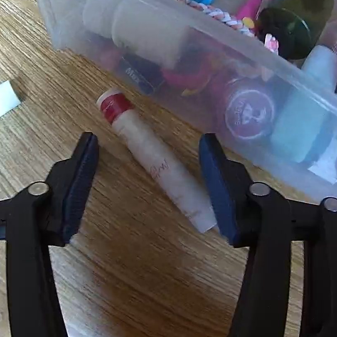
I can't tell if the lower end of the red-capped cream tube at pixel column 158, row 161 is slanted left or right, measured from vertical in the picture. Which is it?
Right

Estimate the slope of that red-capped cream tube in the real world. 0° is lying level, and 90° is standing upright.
1 deg

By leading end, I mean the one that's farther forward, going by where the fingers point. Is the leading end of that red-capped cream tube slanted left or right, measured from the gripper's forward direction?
Left

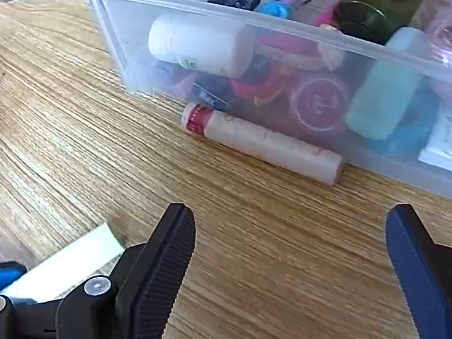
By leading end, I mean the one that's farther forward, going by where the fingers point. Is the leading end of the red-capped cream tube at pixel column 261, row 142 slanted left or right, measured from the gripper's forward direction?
Left

